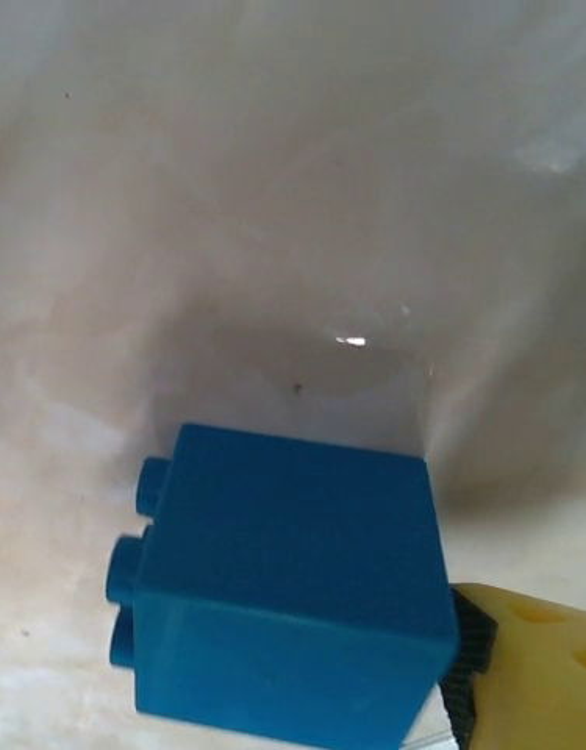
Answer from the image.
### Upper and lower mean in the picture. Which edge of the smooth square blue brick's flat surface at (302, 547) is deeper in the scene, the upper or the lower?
upper

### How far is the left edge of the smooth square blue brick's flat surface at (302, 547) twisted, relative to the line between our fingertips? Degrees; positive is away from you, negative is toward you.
-3

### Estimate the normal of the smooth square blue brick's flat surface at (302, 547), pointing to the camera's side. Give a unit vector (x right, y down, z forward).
x=0.14, y=-0.82, z=-0.56

